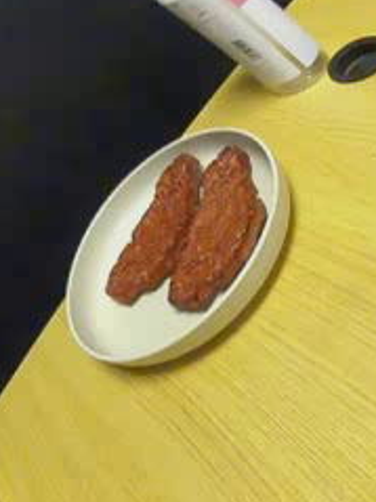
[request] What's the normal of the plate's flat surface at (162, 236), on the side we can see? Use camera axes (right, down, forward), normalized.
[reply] x=-0.68, y=-0.43, z=-0.60
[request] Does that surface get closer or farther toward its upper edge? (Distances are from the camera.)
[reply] farther
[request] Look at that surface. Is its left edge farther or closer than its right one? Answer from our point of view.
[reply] farther
